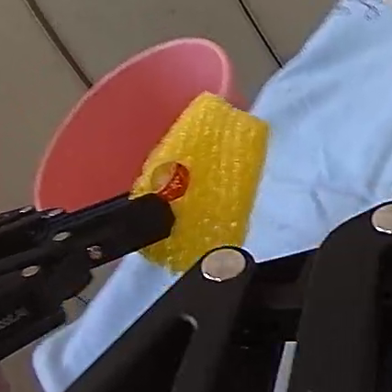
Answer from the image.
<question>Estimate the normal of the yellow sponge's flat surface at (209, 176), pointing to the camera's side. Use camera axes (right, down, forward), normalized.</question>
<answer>x=-0.36, y=0.01, z=-0.93</answer>
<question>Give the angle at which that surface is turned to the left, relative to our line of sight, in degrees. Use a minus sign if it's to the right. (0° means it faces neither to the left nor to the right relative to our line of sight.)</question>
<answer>20</answer>
